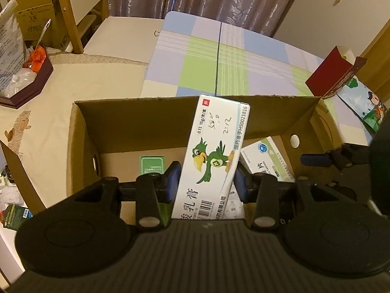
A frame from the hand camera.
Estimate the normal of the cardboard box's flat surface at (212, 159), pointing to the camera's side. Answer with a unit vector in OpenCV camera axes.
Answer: x=-0.07, y=0.00, z=-1.00
